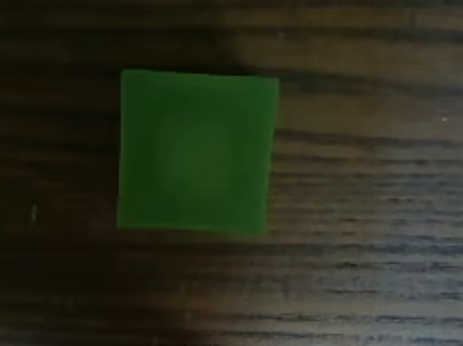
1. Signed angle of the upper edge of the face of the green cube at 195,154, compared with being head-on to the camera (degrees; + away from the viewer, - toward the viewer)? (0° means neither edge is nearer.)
-3
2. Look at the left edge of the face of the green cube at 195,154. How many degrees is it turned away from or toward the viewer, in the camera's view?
2° toward.
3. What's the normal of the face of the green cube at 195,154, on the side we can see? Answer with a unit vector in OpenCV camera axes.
[0.09, 0.08, -0.99]
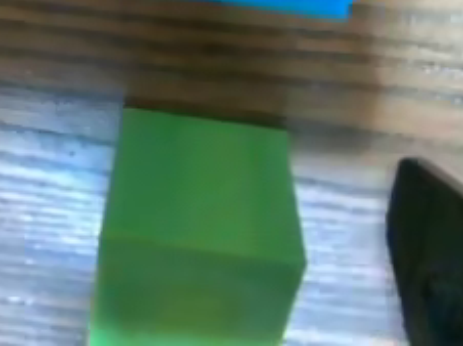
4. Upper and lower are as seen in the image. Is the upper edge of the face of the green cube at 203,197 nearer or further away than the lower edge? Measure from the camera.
Further away.
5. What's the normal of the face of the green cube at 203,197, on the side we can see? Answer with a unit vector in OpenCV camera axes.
[0.19, -0.73, -0.66]
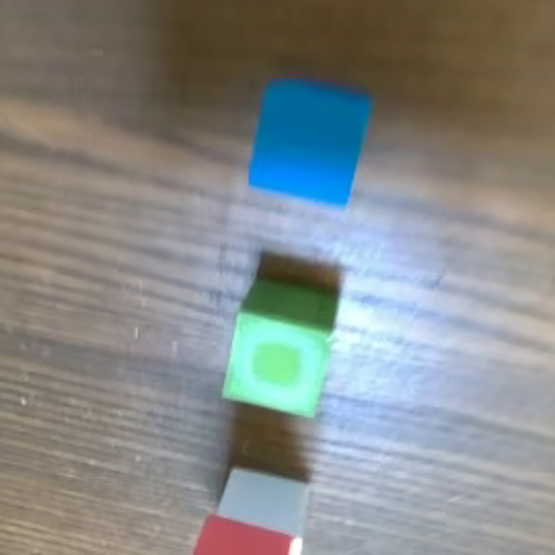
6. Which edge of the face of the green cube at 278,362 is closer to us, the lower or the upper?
Upper.
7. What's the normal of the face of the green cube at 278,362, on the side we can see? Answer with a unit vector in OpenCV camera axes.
[-0.11, 0.31, -0.94]
